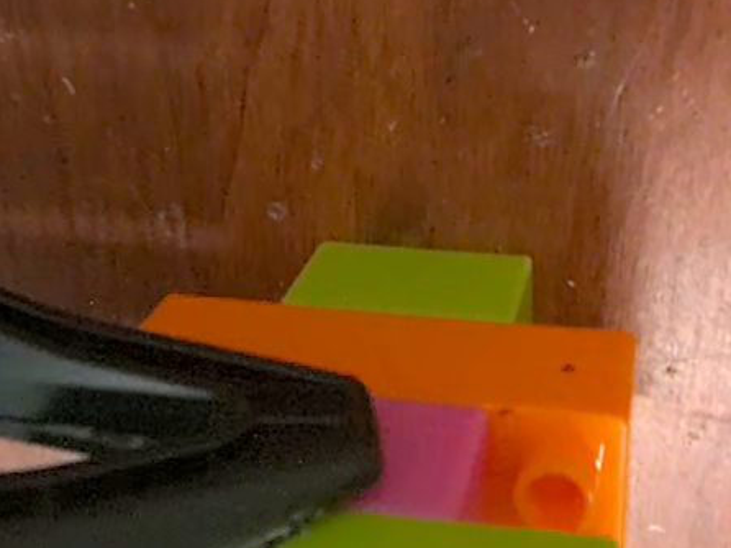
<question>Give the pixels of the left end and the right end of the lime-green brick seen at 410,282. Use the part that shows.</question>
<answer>286,272 and 531,292</answer>
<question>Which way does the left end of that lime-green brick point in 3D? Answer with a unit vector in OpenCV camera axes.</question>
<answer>[-0.97, -0.07, 0.25]</answer>
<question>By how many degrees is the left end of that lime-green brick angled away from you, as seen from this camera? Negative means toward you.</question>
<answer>12</answer>
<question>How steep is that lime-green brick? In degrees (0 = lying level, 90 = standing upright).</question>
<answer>1°</answer>
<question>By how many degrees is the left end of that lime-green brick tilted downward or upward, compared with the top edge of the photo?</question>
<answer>up by 5°</answer>
